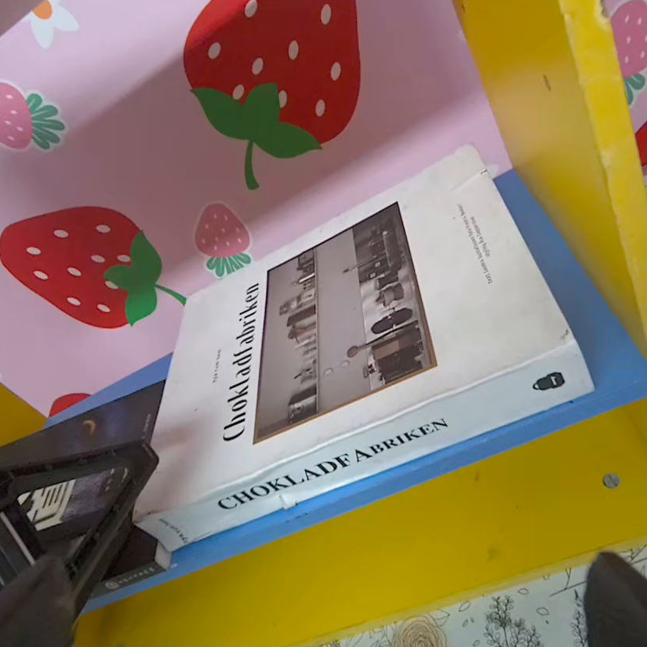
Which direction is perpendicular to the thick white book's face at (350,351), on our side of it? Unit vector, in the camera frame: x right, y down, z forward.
[-0.52, -0.61, -0.60]

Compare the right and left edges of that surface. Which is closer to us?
the right edge

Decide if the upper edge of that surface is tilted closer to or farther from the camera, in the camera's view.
farther from the camera

